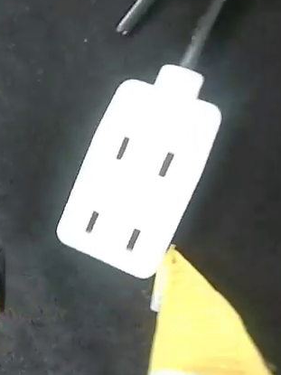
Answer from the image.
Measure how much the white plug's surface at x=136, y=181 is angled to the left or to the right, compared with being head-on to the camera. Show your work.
Normal (right, down, forward): x=0.10, y=0.06, z=-0.99
Result: right by 5°
